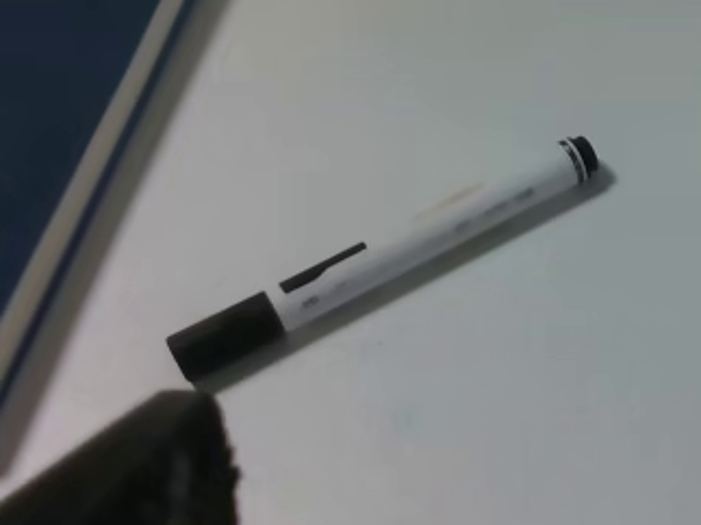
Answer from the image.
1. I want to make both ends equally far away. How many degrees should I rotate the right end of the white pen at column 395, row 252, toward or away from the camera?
Turn it 6° toward the camera
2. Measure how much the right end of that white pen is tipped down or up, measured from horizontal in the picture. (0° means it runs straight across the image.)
27° up
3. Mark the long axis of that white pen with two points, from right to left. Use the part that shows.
column 594, row 151 and column 177, row 363
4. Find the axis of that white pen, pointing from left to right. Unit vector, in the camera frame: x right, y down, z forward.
(0.89, -0.45, 0.06)
